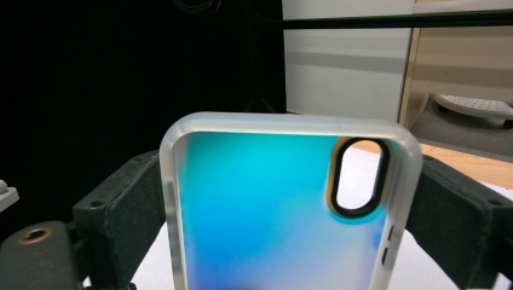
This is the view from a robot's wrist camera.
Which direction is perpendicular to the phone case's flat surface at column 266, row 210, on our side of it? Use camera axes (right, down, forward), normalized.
x=0.04, y=0.33, z=-0.94

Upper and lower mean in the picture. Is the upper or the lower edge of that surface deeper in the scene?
Lower

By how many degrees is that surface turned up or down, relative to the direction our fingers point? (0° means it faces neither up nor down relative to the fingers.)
1 deg down

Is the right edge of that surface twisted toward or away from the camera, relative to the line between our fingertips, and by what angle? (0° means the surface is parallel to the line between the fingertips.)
2 deg away

